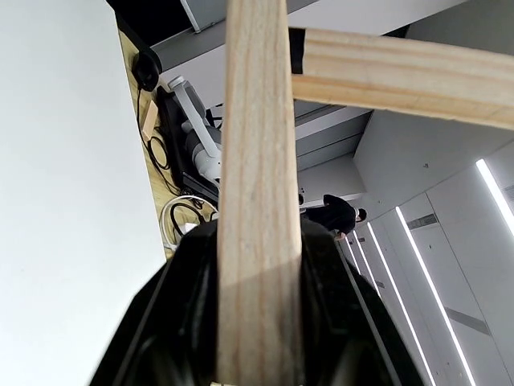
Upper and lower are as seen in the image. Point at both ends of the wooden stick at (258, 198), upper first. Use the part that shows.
(253, 0) and (263, 385)
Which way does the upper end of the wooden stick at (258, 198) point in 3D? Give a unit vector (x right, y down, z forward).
x=-0.02, y=-0.93, z=0.35
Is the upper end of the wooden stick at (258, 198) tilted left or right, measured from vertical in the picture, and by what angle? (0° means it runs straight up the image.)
left by 1°
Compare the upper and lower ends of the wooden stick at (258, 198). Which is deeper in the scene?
upper
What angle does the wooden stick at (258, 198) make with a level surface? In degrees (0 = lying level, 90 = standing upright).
14°
